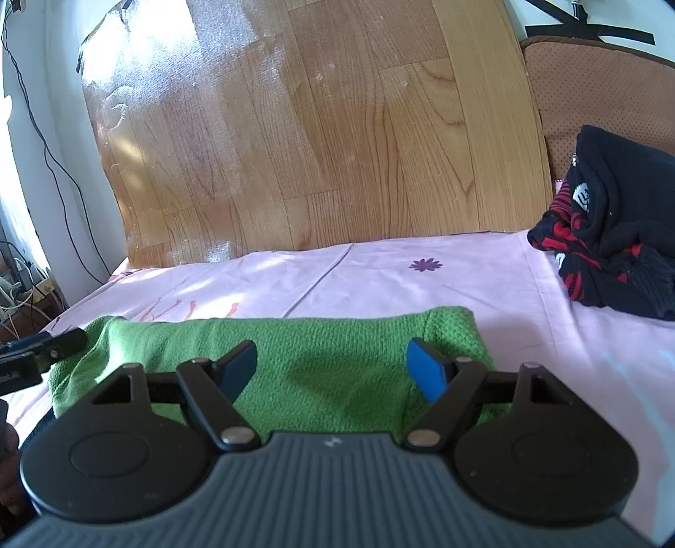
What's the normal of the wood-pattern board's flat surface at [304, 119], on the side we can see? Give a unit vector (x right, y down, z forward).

(-0.30, 0.48, -0.82)

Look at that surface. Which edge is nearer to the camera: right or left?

Right

